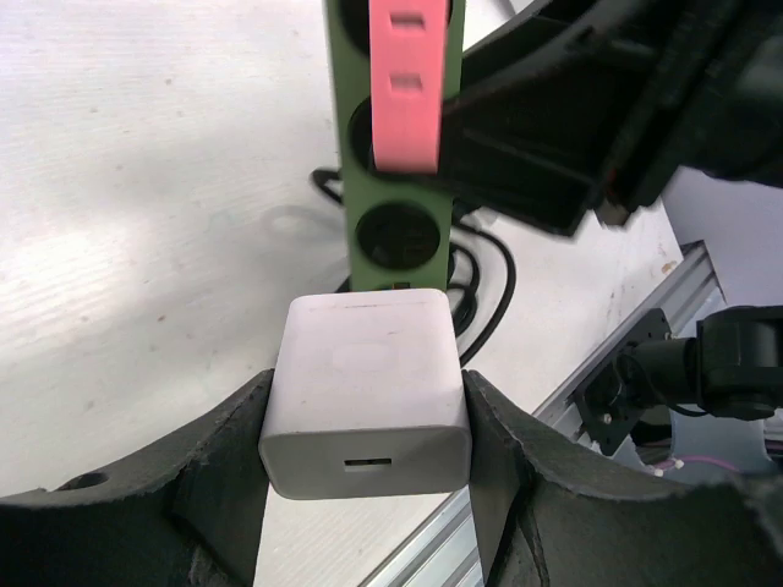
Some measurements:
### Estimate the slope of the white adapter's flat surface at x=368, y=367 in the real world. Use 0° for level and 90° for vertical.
51 degrees.

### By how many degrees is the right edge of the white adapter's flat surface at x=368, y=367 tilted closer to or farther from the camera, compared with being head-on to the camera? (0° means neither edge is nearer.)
Closer by 6 degrees.

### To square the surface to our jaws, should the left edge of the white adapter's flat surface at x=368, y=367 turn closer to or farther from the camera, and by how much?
Turn it closer to the camera by 3 degrees.

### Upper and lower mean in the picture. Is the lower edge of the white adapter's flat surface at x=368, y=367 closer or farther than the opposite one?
Closer.

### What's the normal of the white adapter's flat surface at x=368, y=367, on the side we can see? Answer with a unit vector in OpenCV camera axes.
[-0.04, -0.77, -0.64]

